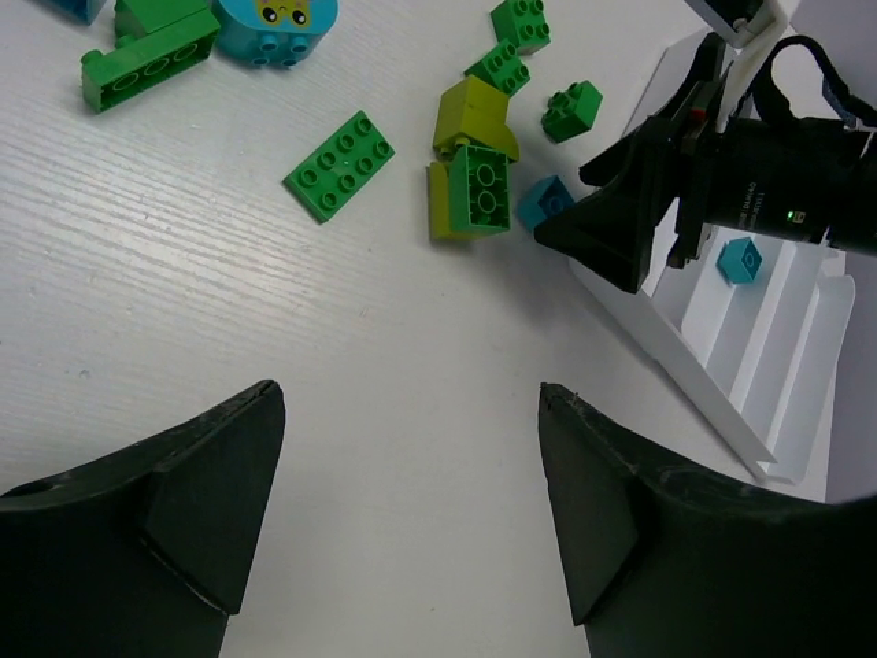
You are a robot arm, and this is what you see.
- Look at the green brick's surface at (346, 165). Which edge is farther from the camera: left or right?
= Right
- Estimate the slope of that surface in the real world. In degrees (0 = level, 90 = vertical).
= 2 degrees
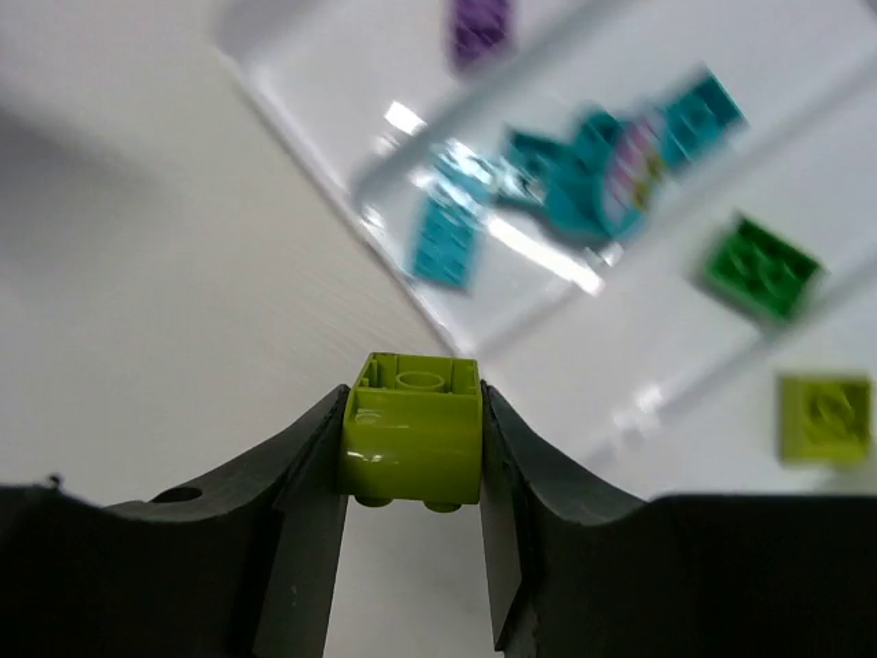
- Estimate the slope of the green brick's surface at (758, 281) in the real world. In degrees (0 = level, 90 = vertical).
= 6 degrees
